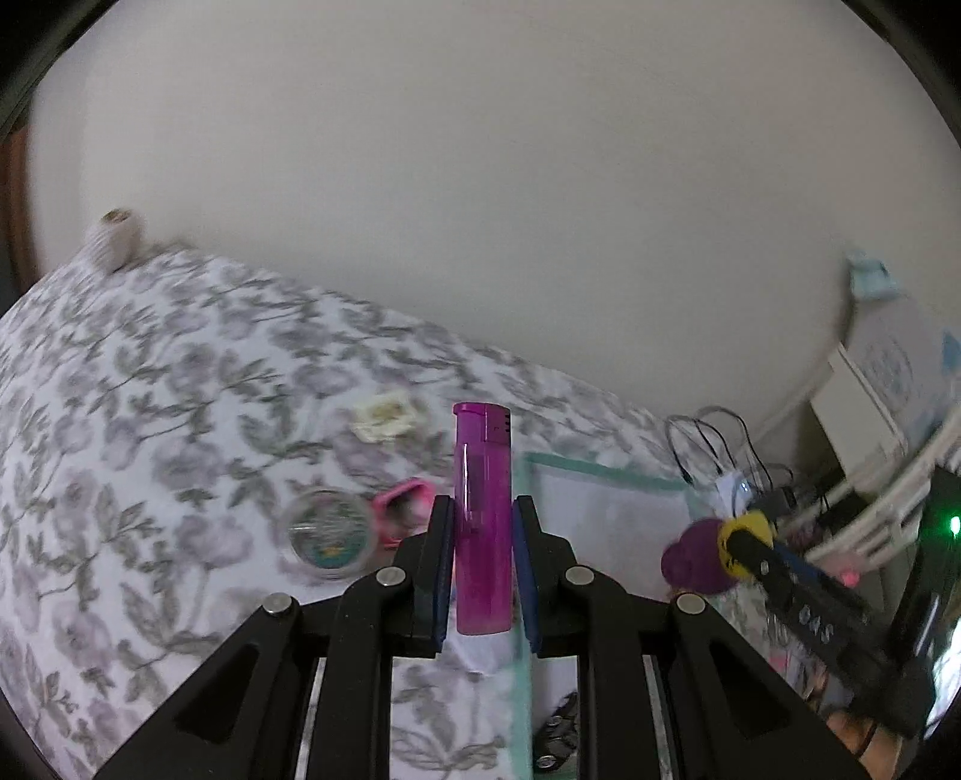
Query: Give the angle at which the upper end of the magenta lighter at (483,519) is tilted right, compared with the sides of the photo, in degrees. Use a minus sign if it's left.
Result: -1
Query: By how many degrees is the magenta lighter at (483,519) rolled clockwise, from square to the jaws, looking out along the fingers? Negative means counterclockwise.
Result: -1
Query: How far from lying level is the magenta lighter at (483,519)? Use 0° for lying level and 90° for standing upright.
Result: 25 degrees
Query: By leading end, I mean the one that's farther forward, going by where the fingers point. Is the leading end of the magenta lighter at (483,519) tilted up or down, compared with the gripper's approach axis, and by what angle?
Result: 60 degrees up
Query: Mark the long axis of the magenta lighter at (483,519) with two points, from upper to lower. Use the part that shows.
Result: (481,402) and (484,635)
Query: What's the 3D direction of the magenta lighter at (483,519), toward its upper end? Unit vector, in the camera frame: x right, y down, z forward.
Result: (-0.01, -0.95, 0.32)
